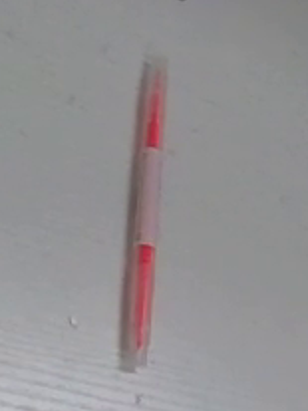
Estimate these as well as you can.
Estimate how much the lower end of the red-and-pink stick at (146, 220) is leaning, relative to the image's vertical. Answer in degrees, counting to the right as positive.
-3
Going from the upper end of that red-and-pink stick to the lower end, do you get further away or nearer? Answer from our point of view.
nearer
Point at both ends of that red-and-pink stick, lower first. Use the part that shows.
(137, 366) and (156, 59)
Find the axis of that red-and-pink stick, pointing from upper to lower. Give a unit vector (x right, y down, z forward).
[-0.06, 0.85, -0.53]
